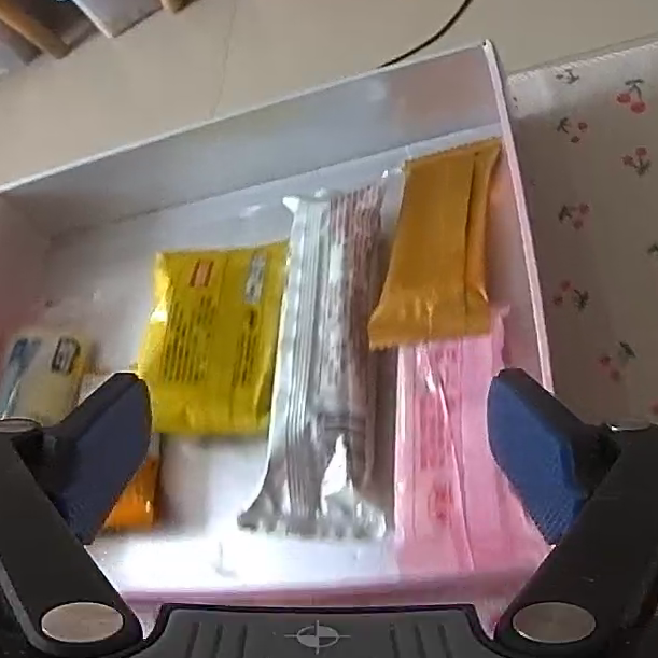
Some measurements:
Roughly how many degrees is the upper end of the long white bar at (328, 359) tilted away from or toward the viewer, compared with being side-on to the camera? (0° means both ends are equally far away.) away by 24 degrees
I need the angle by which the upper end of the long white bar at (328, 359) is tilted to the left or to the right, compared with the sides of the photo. right by 3 degrees
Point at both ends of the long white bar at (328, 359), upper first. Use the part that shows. (336, 178) and (319, 540)
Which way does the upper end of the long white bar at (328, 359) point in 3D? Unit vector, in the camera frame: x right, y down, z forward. (0.04, -0.90, 0.42)
